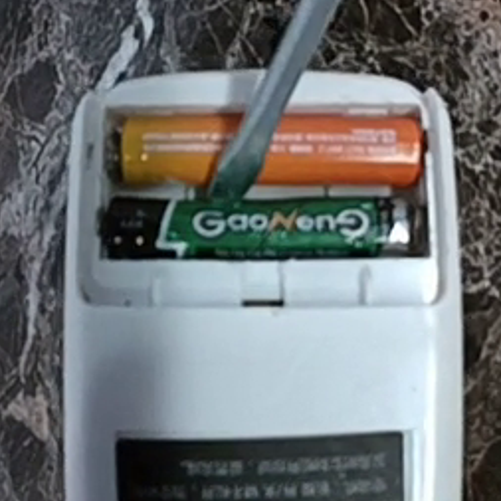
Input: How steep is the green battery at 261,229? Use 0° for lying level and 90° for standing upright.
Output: 16°
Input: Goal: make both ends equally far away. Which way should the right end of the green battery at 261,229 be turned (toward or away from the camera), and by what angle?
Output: turn it 1° away from the camera
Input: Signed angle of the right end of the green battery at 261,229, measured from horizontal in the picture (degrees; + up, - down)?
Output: 2
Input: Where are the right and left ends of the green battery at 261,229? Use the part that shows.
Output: 421,223 and 101,234
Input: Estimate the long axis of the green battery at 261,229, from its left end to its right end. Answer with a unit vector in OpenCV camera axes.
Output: [1.00, -0.04, -0.03]
